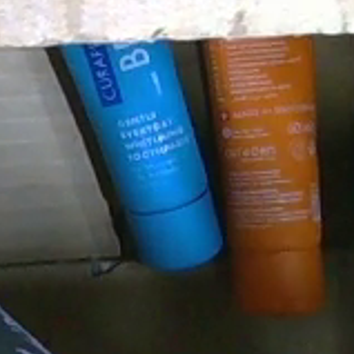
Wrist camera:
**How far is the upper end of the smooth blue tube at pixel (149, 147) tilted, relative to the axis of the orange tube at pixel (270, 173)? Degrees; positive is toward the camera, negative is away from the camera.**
7

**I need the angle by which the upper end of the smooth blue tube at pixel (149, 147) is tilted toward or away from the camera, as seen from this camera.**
15° toward.

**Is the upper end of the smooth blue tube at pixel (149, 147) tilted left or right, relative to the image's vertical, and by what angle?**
19° left.

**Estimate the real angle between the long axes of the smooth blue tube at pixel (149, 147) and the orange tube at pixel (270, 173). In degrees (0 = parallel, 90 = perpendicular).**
16°.

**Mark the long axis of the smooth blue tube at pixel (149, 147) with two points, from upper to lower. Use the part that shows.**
(109, 31) and (190, 267)

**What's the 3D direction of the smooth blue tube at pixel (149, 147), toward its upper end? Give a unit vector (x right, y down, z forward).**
x=-0.29, y=-0.91, z=-0.29

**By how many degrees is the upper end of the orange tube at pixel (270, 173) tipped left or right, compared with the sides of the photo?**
3° left.

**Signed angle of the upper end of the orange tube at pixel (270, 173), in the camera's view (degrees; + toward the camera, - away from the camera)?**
10

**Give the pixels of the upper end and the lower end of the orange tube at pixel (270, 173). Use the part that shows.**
(263, 35) and (276, 312)

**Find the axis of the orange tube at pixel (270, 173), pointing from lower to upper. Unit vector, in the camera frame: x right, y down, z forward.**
x=-0.05, y=-0.98, z=-0.17

